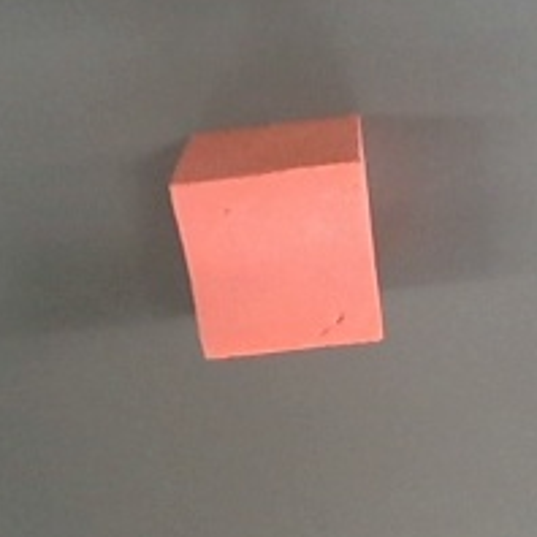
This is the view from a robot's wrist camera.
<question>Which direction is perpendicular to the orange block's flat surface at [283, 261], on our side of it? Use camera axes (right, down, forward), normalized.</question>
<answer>[-0.08, 0.39, -0.92]</answer>
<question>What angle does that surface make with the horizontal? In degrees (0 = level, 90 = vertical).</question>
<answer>1°.</answer>
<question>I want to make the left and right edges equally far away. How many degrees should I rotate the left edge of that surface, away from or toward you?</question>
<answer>Turn it 4° toward me.</answer>
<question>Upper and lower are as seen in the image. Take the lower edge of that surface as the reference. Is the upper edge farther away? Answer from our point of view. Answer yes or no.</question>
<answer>No.</answer>
